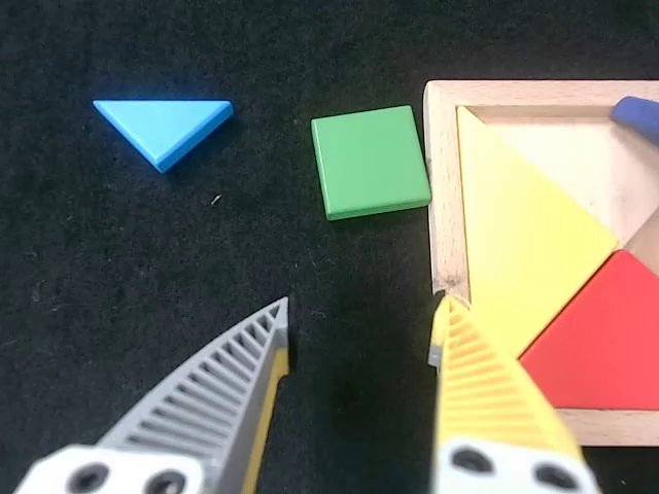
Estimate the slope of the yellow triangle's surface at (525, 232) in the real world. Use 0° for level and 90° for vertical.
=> 1 degree
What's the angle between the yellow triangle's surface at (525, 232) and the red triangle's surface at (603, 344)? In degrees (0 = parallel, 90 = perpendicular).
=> 2 degrees
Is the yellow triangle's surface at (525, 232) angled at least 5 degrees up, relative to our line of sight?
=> yep
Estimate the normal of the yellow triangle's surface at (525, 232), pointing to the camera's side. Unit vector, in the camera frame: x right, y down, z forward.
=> x=0.04, y=-0.23, z=-0.97
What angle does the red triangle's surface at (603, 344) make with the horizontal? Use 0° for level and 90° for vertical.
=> 2 degrees
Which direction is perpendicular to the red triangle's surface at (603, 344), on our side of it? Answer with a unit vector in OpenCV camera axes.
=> x=0.04, y=-0.19, z=-0.98
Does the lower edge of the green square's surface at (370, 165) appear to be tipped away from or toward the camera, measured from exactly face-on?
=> toward the camera
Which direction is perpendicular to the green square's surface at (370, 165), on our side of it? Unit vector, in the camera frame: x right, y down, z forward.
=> x=0.03, y=-0.22, z=-0.98
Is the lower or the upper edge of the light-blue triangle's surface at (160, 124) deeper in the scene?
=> the upper edge
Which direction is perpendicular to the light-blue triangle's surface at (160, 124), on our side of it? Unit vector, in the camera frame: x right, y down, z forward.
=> x=0.03, y=-0.27, z=-0.96
